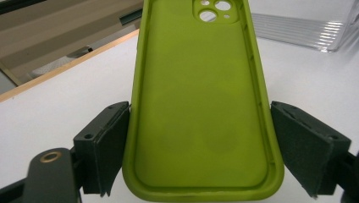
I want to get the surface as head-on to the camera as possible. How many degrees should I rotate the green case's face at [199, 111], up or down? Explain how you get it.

Normal (right, down, forward): x=0.01, y=-0.39, z=-0.92
Result: turn it 20° down

